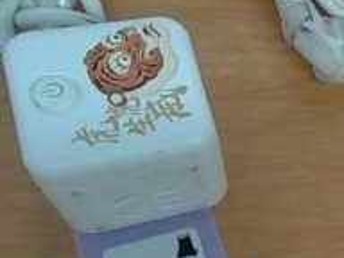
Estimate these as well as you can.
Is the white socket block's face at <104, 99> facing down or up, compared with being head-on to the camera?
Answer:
up
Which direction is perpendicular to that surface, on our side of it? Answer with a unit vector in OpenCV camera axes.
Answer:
x=-0.11, y=-0.46, z=-0.88
